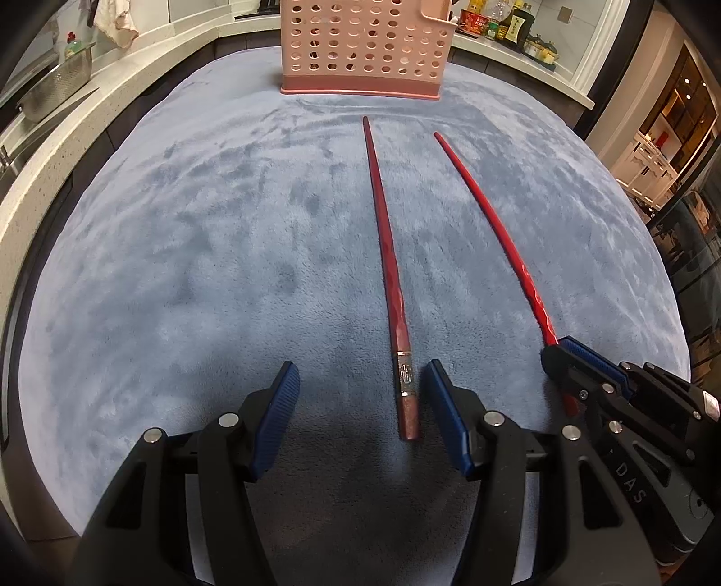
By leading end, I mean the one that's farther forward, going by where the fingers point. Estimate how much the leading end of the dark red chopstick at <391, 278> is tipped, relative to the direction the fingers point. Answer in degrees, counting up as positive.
49

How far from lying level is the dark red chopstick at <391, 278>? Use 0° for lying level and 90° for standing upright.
0 degrees

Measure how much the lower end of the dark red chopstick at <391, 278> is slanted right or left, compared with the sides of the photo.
8 degrees right

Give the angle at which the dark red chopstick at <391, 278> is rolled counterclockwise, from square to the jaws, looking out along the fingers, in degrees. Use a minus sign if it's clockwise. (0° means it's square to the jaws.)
6

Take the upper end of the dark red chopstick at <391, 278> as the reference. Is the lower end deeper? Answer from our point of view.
no

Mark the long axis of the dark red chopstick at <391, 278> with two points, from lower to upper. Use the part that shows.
<410, 440> and <364, 116>

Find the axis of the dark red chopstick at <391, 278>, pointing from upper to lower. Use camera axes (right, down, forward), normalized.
x=0.07, y=0.90, z=-0.44

